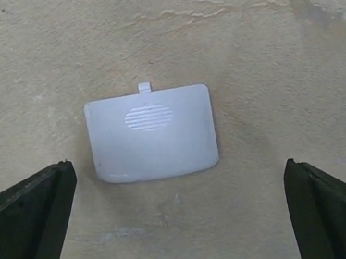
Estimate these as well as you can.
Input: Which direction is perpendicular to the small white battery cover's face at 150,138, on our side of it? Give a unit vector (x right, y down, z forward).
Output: x=-0.01, y=0.21, z=-0.98
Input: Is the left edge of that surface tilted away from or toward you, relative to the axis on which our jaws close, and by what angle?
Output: Toward by 1 degree.
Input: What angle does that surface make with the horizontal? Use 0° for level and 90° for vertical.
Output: 7 degrees.
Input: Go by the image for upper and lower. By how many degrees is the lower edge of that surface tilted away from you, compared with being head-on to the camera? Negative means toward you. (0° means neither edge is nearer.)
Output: 13
